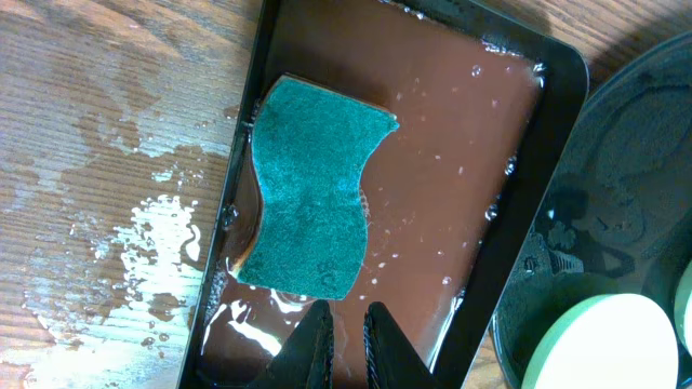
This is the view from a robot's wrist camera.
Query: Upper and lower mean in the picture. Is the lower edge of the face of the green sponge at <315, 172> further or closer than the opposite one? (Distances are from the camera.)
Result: Further.
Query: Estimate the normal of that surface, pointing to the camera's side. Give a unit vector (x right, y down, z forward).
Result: x=0.21, y=0.26, z=-0.94
